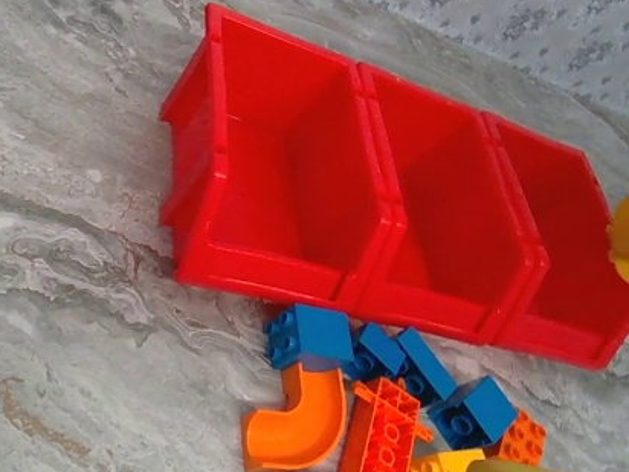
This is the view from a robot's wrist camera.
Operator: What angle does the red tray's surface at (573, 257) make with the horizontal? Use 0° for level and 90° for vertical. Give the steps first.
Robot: Normal (right, down, forward): (-0.76, -0.22, -0.61)
Up: (0.58, -0.49, -0.65)
Result: 87 degrees
